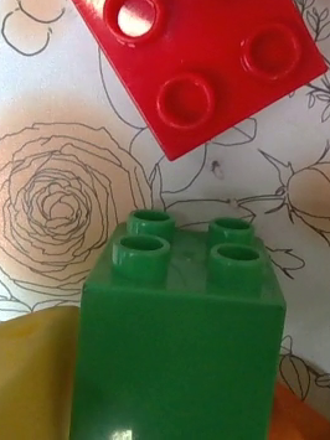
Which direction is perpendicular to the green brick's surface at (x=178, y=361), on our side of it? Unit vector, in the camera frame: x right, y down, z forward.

x=-0.08, y=0.30, z=-0.95

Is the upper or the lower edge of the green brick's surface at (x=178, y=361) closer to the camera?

upper

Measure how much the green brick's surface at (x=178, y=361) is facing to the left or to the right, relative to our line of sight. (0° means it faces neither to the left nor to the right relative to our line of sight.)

3° left

